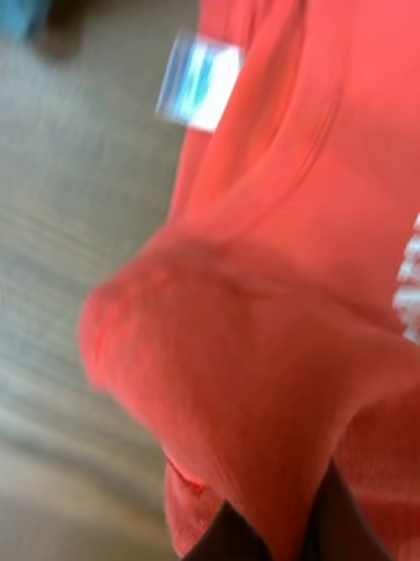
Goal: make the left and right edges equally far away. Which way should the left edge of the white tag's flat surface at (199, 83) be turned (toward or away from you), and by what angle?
Turn it 5° toward me.

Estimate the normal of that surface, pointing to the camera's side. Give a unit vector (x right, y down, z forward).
[-0.07, 0.18, -0.98]

